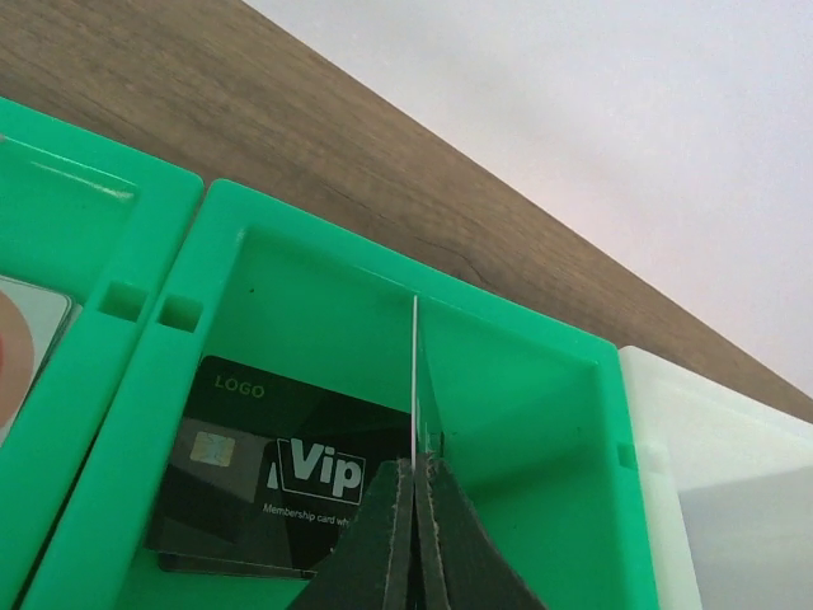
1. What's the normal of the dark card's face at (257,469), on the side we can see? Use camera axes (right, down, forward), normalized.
(0.45, -0.42, -0.79)
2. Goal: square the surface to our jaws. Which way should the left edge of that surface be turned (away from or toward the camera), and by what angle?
turn it away from the camera by 28°
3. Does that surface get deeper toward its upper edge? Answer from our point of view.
yep
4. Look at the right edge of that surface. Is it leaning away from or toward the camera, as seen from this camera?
away from the camera
